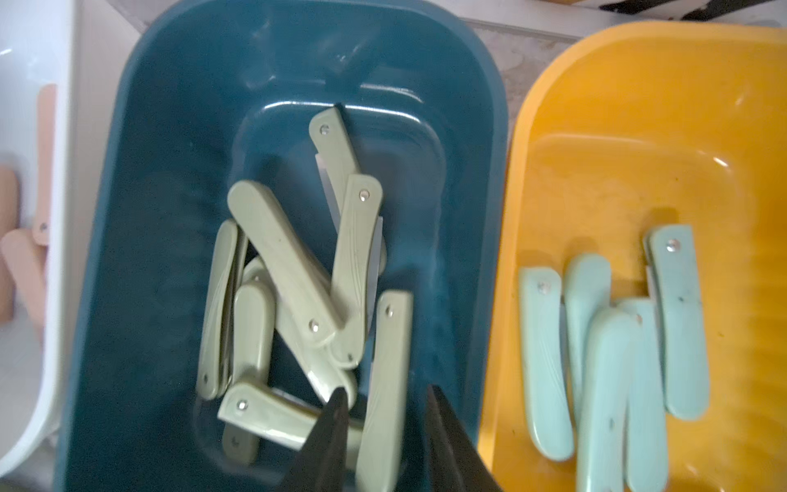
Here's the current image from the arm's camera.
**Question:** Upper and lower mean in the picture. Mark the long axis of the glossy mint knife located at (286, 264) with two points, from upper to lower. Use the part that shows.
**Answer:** (241, 180) and (328, 342)

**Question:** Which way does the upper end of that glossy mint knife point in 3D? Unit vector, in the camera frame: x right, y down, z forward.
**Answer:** x=-0.54, y=-0.83, z=0.13

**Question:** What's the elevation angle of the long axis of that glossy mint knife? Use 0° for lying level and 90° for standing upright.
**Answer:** 4°.

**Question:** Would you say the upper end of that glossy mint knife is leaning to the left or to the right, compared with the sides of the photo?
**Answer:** To the left.

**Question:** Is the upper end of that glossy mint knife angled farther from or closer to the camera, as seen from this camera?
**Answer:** Farther from the camera.

